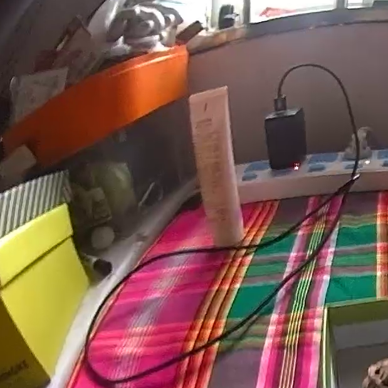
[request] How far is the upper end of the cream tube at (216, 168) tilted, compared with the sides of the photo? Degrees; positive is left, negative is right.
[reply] 8
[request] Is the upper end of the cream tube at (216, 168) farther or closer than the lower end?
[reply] Closer
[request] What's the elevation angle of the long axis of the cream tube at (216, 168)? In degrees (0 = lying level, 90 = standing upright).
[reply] 85°
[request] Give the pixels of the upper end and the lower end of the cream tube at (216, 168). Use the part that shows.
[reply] (208, 90) and (231, 246)
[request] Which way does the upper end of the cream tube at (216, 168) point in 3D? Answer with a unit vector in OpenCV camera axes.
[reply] [-0.27, -0.94, -0.22]
